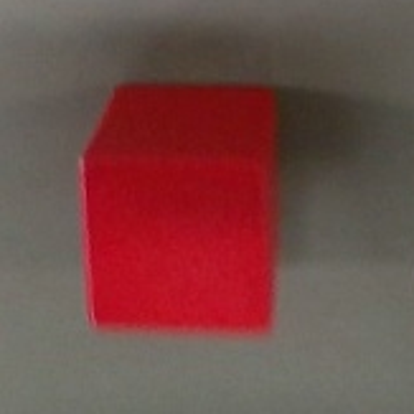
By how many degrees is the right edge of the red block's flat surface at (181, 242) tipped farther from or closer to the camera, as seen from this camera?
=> 9 deg closer.
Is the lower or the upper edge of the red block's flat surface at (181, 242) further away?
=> Lower.
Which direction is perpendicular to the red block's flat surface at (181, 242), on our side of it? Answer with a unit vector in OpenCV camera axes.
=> x=-0.11, y=0.44, z=-0.89
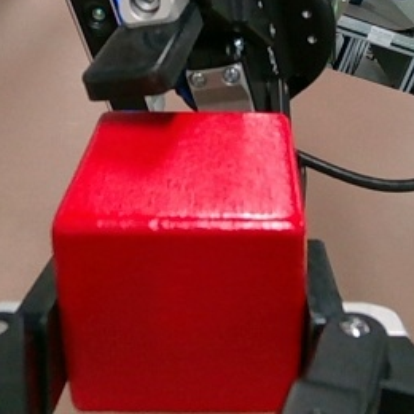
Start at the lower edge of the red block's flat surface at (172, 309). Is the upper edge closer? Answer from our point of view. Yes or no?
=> Yes.
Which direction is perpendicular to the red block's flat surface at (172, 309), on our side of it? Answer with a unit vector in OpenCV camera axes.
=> x=-0.05, y=0.51, z=-0.86
